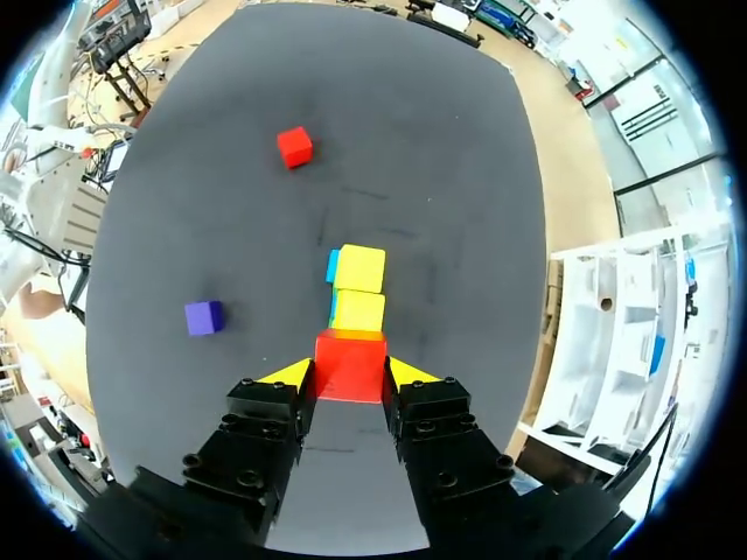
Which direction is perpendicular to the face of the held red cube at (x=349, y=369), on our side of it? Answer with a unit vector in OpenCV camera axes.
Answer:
x=0.09, y=-0.11, z=-0.99
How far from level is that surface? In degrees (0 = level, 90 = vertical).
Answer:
9°
